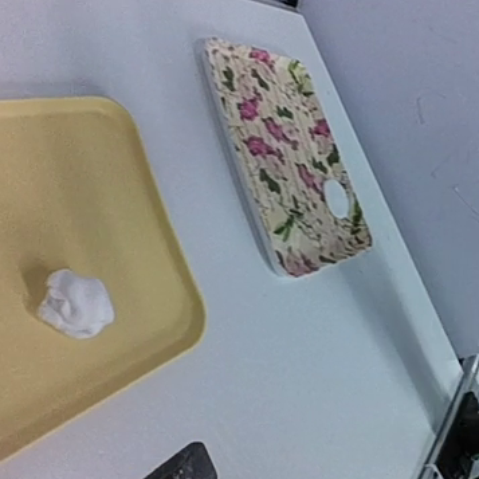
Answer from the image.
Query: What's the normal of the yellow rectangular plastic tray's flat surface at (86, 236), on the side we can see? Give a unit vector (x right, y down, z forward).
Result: [0.65, -0.34, -0.68]
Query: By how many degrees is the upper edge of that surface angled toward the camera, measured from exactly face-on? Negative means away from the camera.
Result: -22
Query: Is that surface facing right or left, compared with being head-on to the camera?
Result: right
